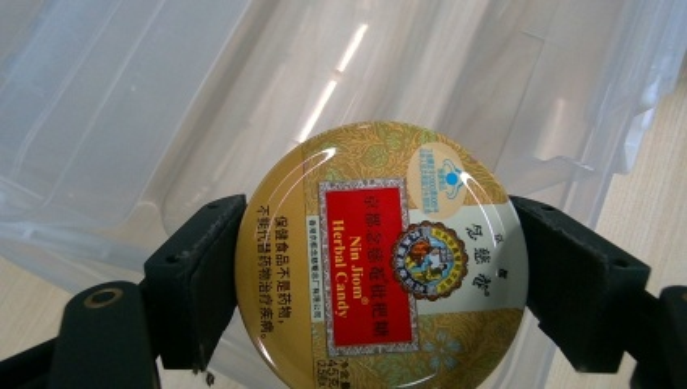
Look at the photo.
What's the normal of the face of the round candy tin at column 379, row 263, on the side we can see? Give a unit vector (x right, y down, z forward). [-0.01, -0.11, -0.99]
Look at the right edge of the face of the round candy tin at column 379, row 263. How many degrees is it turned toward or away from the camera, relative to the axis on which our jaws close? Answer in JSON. {"direction": "toward", "degrees": 1}
